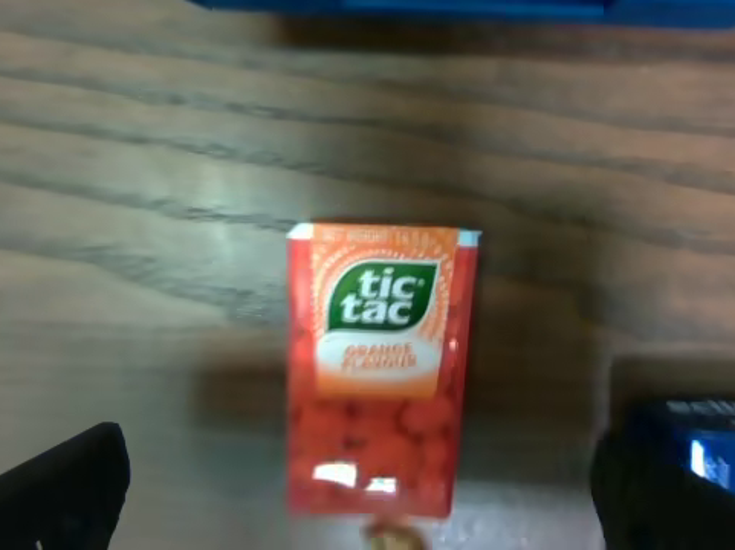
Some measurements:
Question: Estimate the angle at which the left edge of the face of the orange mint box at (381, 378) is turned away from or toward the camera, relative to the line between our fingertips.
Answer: 3 degrees toward the camera

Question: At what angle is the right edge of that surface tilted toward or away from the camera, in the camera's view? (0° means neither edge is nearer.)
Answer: 3 degrees away from the camera

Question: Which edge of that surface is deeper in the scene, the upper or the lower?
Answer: the lower edge

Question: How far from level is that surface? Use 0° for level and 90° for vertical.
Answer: 7 degrees

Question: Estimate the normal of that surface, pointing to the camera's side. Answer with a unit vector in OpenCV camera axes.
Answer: (0.02, 0.23, -0.97)

